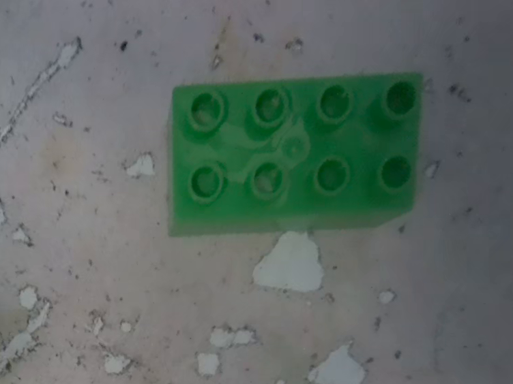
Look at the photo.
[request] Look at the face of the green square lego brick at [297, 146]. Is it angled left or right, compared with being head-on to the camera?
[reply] Right.
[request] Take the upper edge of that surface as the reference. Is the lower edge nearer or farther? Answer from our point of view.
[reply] Nearer.
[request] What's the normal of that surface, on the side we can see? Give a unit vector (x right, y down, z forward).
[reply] x=0.25, y=-0.23, z=-0.94
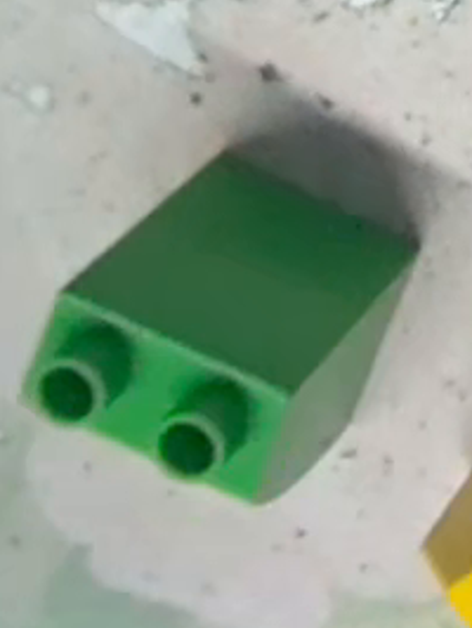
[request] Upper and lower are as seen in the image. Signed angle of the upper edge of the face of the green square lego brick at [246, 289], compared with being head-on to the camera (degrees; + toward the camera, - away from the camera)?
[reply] -46
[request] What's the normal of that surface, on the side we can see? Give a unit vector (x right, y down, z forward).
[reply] x=0.21, y=-0.70, z=-0.69
